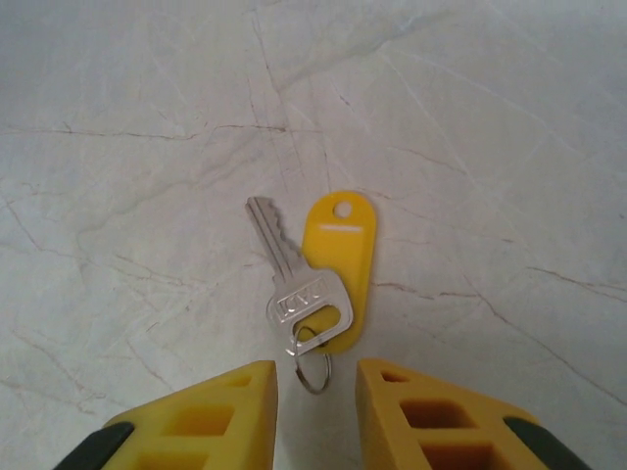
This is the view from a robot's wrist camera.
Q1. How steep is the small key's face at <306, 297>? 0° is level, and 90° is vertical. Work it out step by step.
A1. Normal (right, down, forward): [-0.34, -0.30, -0.89]
Up: [-0.24, -0.27, -0.93]
Result: 6 degrees

